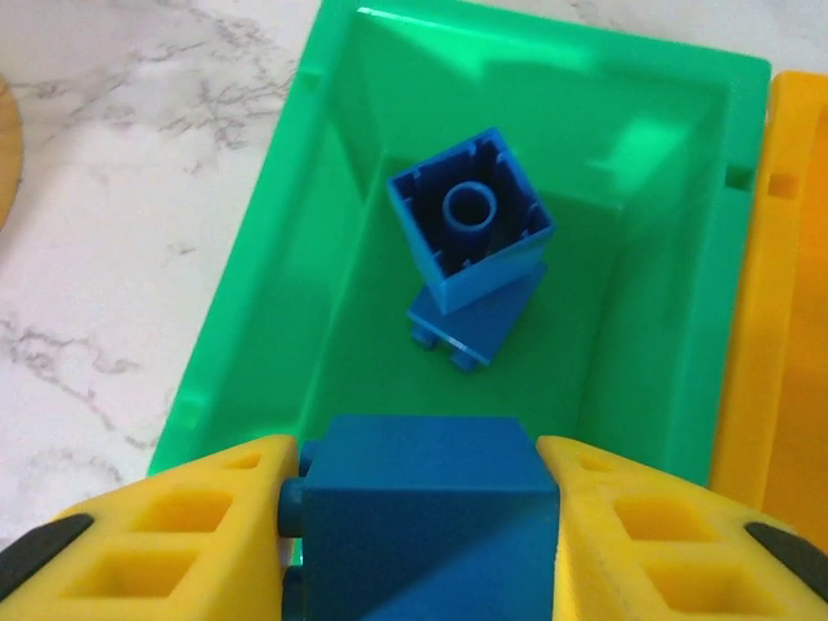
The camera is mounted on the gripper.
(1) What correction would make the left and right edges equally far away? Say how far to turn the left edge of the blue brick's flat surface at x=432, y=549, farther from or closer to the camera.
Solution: turn it farther from the camera by 3 degrees
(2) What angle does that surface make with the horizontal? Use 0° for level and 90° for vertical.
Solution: 19 degrees
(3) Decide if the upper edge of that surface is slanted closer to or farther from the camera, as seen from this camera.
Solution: closer
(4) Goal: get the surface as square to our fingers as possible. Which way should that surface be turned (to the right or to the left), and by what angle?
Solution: turn it left by 2 degrees
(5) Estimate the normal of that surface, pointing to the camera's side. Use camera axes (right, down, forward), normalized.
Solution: [0.01, 0.12, -0.99]
